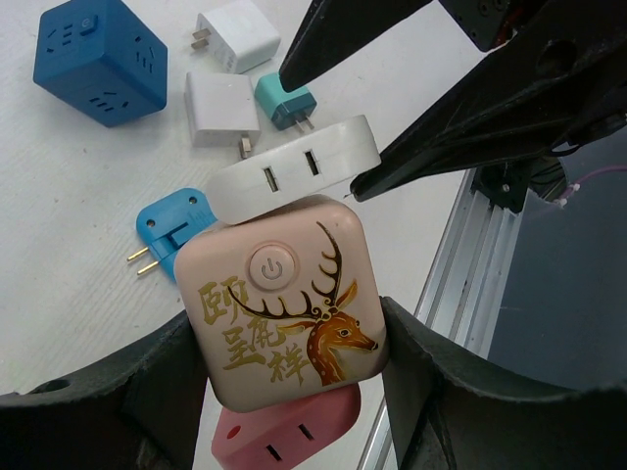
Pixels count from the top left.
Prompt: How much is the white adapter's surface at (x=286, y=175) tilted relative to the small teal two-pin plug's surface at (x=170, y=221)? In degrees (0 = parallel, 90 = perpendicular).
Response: 32 degrees

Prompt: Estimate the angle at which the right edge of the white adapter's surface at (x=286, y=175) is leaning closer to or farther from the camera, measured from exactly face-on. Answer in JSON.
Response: {"direction": "none", "degrees": 0}

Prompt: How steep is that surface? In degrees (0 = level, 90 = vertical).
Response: 32 degrees

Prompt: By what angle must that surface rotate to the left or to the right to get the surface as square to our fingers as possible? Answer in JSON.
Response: {"turn": "left", "degrees": 5}

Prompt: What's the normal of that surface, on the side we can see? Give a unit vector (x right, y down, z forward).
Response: [0.07, 0.14, -0.99]

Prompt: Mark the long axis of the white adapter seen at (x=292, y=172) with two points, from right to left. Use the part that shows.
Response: (x=374, y=139) and (x=210, y=206)

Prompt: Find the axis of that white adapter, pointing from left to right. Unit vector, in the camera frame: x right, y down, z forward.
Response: [0.93, -0.38, 0.02]

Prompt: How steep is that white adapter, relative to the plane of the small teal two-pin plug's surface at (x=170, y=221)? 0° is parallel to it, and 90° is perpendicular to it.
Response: 27 degrees

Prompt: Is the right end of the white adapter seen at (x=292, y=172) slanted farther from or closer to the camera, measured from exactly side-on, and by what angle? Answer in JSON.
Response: {"direction": "farther", "degrees": 2}

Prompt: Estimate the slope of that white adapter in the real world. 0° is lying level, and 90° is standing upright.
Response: 26 degrees

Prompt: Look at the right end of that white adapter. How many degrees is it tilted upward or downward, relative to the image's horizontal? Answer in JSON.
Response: {"direction": "up", "degrees": 22}

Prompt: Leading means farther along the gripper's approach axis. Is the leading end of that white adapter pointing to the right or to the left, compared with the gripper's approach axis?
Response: Right

